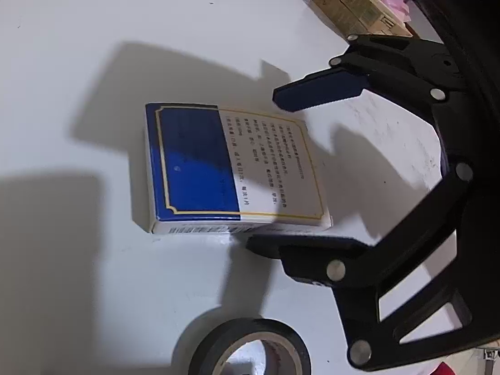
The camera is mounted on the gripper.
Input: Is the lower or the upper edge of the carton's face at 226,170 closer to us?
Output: the lower edge
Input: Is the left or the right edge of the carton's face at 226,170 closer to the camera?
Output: the left edge
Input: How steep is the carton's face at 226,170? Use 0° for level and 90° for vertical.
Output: 2°
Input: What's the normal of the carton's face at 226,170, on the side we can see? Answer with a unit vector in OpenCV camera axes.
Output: [0.38, -0.40, -0.83]
